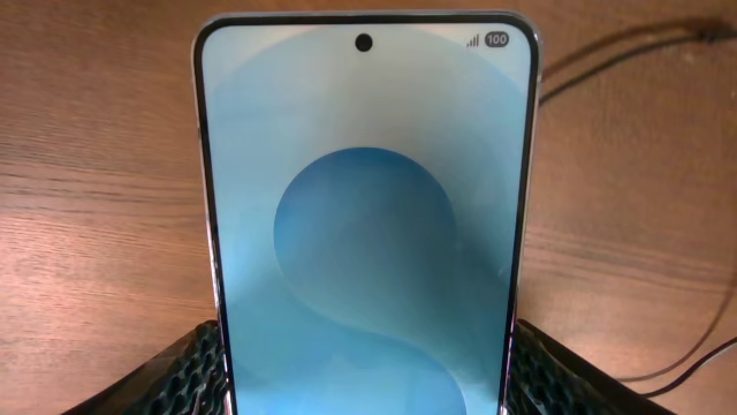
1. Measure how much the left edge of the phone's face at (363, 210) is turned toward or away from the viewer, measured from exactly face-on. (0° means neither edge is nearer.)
0°
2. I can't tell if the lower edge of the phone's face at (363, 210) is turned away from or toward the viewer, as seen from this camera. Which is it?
away
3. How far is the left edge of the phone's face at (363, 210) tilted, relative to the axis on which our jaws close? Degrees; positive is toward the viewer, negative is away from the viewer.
1
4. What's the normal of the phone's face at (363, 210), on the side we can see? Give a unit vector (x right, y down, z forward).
x=0.01, y=0.24, z=-0.97
